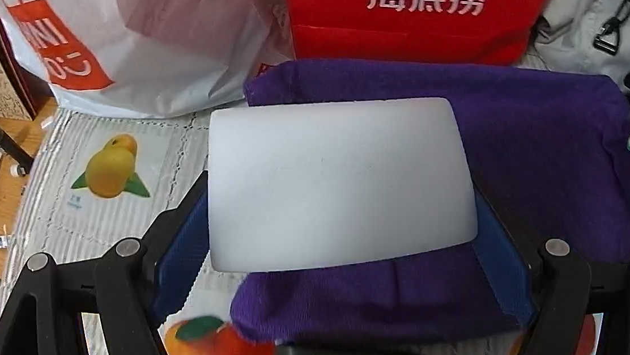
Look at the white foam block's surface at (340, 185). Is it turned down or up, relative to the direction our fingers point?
up
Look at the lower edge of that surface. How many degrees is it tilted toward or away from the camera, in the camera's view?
toward by 12 deg
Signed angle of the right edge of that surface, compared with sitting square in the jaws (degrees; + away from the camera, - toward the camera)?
5
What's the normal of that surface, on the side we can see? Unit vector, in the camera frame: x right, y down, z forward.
x=0.04, y=-0.22, z=-0.97
